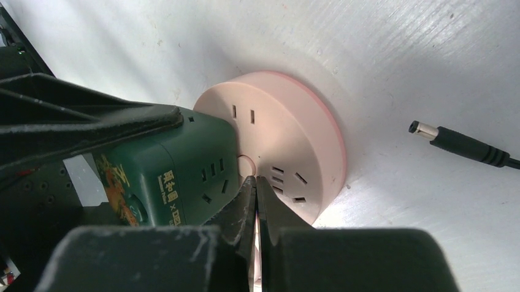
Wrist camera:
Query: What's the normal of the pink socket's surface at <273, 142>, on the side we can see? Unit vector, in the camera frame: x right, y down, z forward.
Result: [-0.62, 0.38, -0.69]
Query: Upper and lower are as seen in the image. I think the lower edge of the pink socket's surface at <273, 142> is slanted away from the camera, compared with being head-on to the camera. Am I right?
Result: Yep.
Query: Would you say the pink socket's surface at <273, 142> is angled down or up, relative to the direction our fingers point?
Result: Up.
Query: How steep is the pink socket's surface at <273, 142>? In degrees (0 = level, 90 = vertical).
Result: 0°.
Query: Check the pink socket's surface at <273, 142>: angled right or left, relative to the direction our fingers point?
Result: Left.
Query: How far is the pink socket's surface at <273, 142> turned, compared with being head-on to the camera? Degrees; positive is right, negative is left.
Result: -39
